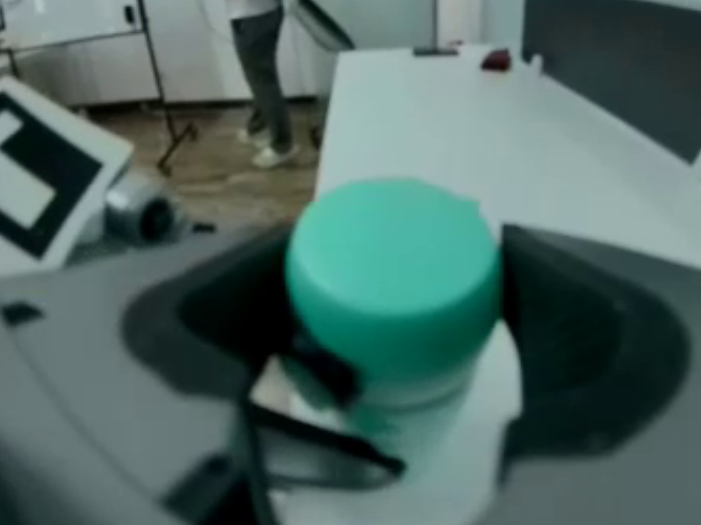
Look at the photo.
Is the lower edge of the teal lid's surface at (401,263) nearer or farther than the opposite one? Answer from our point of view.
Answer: nearer
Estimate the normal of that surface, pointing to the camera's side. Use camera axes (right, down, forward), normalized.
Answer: (-0.02, -0.43, -0.90)
